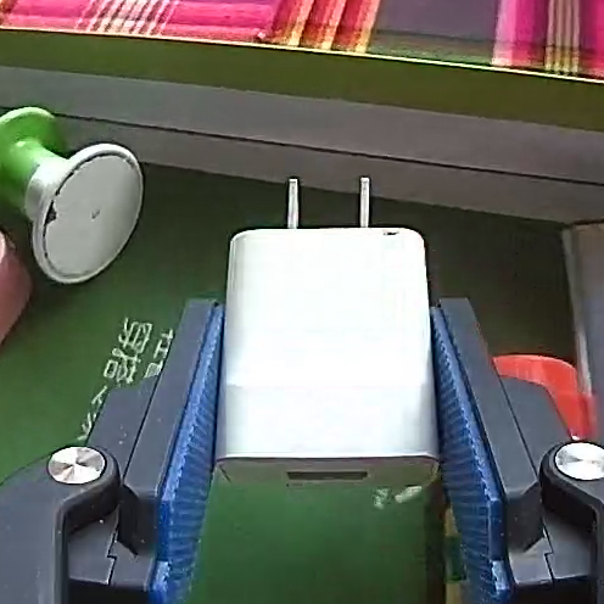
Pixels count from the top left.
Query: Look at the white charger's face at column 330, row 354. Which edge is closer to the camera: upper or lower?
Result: lower
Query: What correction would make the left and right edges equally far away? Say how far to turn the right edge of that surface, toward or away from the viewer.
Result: turn it 1° away from the viewer
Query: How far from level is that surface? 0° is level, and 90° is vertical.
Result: 6°
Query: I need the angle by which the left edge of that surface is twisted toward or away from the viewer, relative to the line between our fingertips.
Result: 2° away
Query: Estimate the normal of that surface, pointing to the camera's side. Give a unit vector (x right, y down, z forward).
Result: x=-0.05, y=-0.41, z=-0.91
